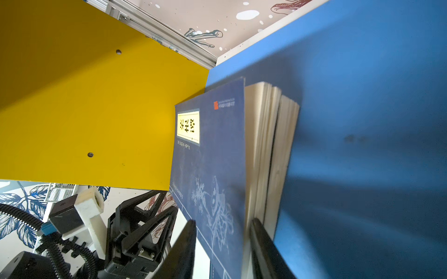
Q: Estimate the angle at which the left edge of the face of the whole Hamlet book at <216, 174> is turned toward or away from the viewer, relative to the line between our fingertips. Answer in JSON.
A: {"direction": "away", "degrees": 61}
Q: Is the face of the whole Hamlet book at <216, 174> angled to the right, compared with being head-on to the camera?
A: no
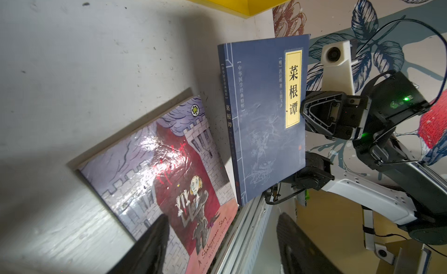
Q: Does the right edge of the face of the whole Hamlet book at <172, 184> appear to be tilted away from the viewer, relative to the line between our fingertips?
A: yes
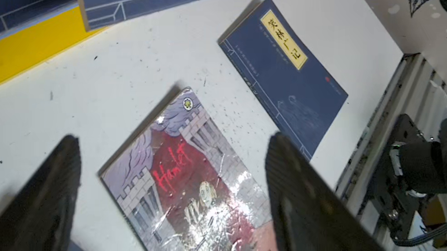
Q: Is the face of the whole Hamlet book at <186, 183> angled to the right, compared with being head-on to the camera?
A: yes
